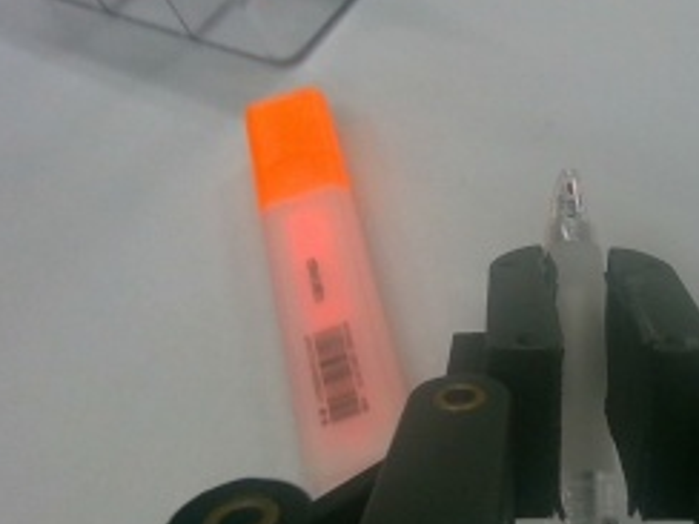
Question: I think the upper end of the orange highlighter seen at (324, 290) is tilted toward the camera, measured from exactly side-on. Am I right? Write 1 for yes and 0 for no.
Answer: 0

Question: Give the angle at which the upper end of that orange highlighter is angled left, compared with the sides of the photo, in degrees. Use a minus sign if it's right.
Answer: 13

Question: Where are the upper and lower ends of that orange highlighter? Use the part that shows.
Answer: (278, 92) and (368, 479)

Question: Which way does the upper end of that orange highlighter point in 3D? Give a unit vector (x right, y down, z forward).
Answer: x=-0.19, y=-0.79, z=0.59

